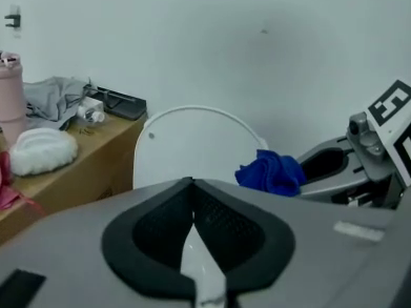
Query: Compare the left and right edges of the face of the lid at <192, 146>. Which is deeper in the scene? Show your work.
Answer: Normal (right, down, forward): x=-0.16, y=0.47, z=-0.87
Result: The left edge
